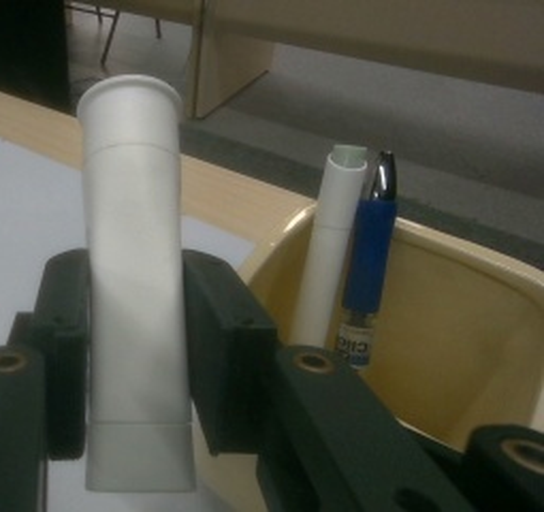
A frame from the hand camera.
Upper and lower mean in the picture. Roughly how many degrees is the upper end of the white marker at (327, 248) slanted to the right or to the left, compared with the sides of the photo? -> 12 degrees right
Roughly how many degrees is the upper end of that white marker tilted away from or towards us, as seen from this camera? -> 8 degrees towards
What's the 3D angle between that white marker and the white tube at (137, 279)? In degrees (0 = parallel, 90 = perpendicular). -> 32 degrees
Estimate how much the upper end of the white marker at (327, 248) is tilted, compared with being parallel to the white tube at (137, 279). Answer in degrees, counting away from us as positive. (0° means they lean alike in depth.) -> -26
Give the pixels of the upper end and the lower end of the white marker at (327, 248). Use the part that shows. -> (349, 146) and (306, 346)
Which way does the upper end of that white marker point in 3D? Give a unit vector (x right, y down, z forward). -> x=0.18, y=-0.97, z=-0.16
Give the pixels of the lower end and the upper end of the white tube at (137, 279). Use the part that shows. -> (143, 492) and (131, 75)
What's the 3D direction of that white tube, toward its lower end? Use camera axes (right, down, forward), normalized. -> x=0.12, y=0.94, z=-0.31
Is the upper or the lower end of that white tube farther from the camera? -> Upper
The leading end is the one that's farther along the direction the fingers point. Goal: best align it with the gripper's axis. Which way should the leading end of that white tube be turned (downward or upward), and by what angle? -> Turn it 53 degrees down
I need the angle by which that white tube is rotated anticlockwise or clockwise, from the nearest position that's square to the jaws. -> 0 degrees
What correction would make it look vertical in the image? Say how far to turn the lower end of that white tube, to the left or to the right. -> Turn it 2 degrees left
